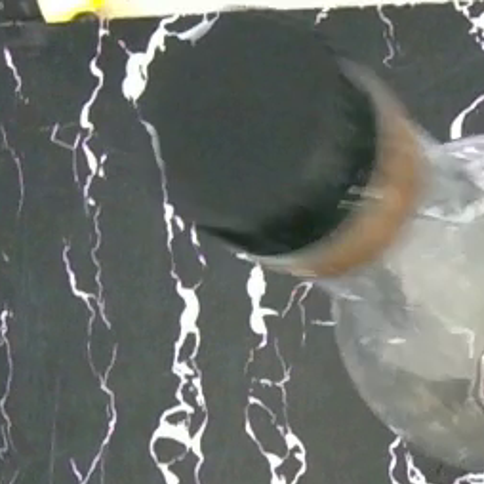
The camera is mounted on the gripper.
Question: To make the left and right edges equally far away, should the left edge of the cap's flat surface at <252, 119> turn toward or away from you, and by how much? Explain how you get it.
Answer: Normal (right, down, forward): x=-0.46, y=-0.24, z=-0.85
Result: Turn it 28° toward me

